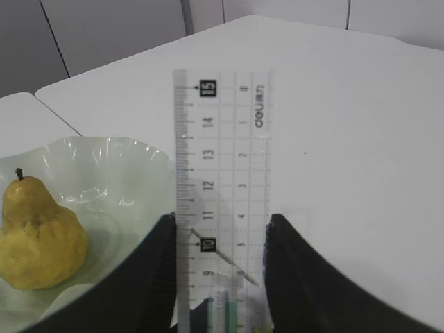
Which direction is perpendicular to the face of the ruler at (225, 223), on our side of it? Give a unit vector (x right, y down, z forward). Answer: [0.07, 0.26, -0.96]
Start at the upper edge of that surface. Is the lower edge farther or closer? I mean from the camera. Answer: Farther
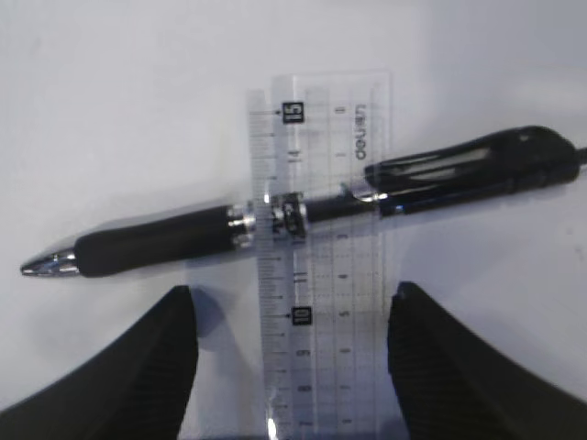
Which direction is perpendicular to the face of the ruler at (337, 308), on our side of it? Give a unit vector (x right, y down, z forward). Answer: [0.18, 0.21, -0.96]
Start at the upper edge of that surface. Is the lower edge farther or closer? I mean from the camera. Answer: Farther
